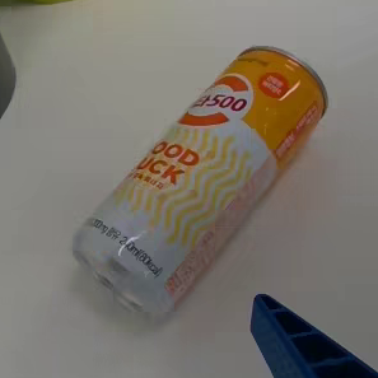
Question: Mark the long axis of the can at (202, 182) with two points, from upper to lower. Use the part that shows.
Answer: (300, 60) and (112, 294)

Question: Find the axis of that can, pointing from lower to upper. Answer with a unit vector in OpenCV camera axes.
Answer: [0.57, -0.72, 0.39]

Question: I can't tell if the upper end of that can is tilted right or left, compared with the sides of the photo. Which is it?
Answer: right

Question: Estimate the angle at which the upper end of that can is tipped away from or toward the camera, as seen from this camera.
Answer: away by 26 deg

